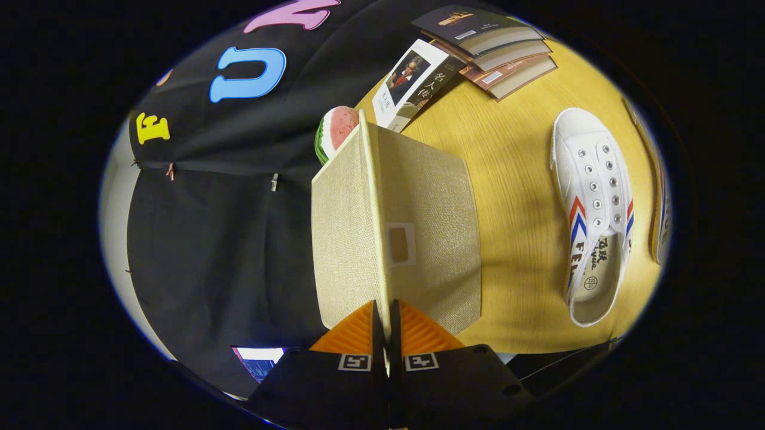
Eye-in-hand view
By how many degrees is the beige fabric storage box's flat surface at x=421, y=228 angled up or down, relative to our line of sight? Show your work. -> Normal (right, down, forward): [0.61, -0.18, -0.77]
Result: up by 11 deg
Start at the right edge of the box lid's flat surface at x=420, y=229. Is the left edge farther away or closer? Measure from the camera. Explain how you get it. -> Normal (right, down, forward): [0.61, -0.18, -0.77]
Result: closer
